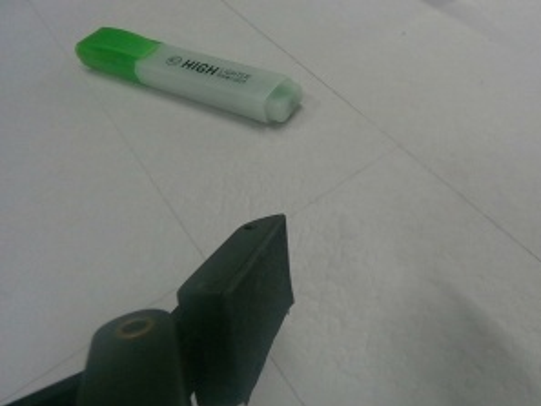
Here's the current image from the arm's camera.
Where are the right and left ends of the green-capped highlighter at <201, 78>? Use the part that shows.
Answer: <299, 107> and <77, 40>
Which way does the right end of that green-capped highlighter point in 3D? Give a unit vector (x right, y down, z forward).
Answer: (0.81, 0.31, -0.49)
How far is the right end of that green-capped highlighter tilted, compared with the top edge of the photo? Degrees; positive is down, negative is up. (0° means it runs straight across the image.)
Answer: 17
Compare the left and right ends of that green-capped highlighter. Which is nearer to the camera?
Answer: The right end.
